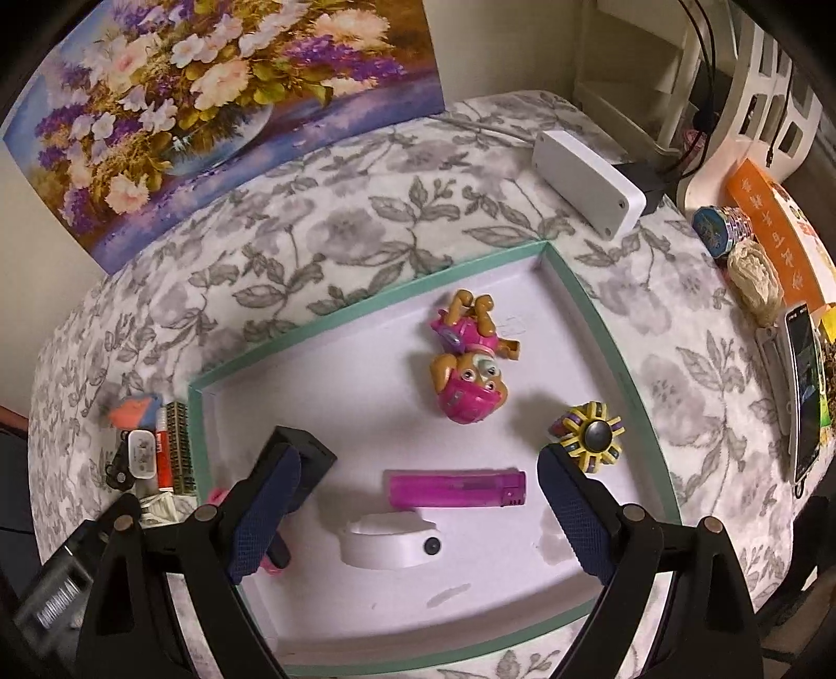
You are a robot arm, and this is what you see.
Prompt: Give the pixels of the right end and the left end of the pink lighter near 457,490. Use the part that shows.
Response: 525,486 and 388,490

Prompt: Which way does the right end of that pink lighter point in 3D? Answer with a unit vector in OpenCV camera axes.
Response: (0.98, -0.08, -0.16)

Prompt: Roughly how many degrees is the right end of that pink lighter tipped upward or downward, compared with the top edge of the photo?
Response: 2° upward

